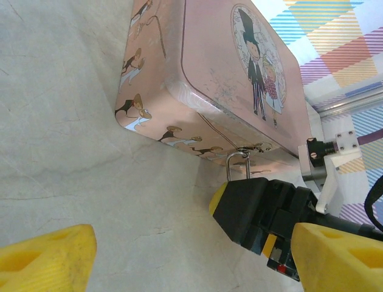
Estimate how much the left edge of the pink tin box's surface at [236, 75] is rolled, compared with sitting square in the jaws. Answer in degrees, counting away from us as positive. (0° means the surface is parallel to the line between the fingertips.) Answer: -45
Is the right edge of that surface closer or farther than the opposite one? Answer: farther
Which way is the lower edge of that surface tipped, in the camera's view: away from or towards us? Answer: towards us
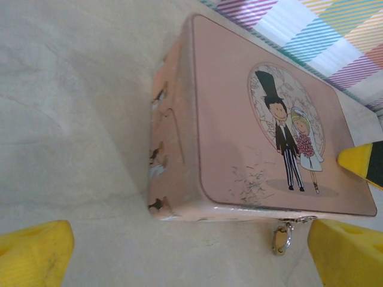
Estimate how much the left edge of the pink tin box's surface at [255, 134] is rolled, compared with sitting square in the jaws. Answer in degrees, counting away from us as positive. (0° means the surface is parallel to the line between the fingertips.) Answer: -32
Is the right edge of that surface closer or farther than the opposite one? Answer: farther
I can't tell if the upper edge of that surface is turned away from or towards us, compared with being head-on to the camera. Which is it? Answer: away from us
